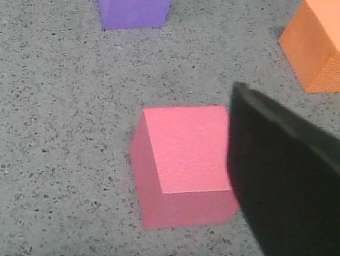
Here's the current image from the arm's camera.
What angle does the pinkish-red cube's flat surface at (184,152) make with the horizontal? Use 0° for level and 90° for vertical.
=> 1°
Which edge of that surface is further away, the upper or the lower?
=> upper
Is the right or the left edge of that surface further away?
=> right
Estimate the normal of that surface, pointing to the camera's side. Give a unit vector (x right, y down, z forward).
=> x=0.23, y=-0.50, z=-0.83
